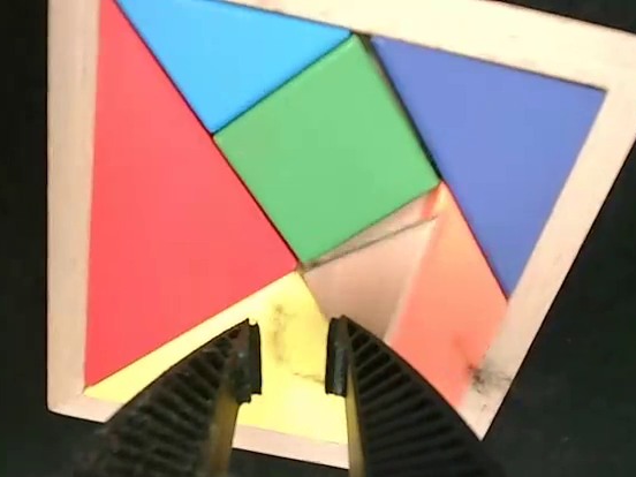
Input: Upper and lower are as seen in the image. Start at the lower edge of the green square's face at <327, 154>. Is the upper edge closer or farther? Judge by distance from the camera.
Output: Closer.
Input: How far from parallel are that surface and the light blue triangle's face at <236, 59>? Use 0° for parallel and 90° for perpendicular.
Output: 1 degree.
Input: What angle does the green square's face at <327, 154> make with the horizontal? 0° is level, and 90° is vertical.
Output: 1 degree.
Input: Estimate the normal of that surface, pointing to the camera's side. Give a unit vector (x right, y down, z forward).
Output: [0.02, 0.34, -0.94]
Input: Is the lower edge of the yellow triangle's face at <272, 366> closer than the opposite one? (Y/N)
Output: N
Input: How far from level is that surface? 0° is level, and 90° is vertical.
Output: 1 degree.
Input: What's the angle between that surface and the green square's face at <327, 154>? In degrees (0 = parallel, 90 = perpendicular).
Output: 3 degrees.
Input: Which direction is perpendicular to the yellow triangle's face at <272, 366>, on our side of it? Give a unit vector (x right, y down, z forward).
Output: [0.06, 0.37, -0.93]
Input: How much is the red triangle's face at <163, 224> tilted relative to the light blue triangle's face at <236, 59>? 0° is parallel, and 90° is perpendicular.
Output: 1 degree.
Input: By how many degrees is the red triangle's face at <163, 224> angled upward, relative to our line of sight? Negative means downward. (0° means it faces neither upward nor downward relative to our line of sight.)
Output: -19
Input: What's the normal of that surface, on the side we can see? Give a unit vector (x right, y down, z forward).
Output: [0.03, 0.34, -0.94]
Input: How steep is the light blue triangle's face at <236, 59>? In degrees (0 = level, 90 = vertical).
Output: 1 degree.
